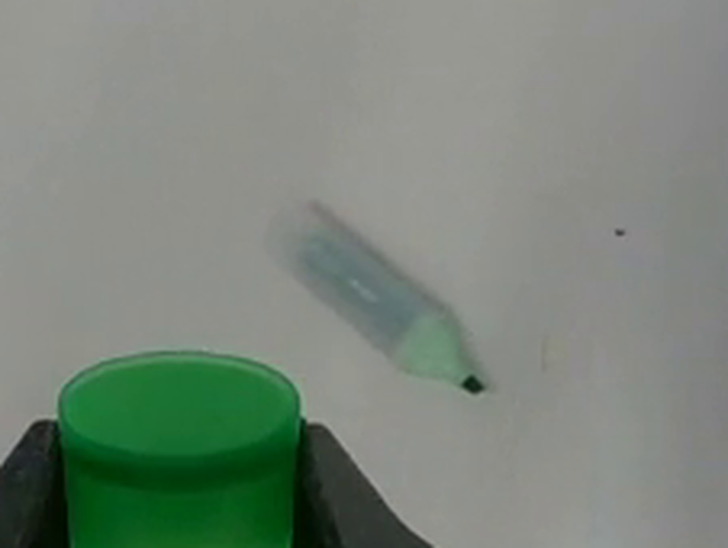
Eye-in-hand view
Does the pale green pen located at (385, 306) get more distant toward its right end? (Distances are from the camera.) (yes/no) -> no
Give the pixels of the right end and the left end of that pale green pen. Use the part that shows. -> (484, 392) and (288, 222)
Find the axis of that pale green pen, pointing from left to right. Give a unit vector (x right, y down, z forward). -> [0.65, 0.56, -0.52]
